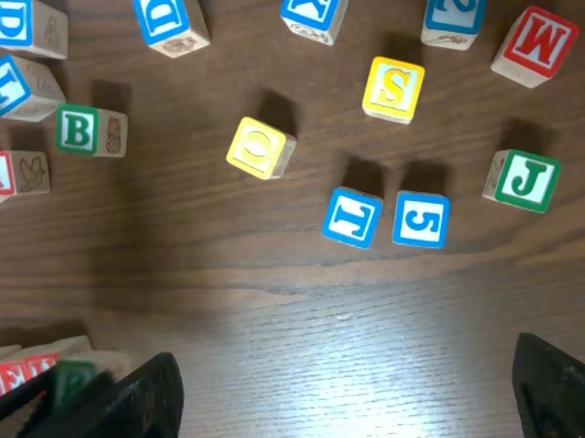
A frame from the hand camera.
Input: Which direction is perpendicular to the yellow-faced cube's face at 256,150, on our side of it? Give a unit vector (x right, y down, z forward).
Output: (-0.24, 0.13, -0.96)
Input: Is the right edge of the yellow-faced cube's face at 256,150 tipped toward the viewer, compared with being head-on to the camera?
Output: Yes
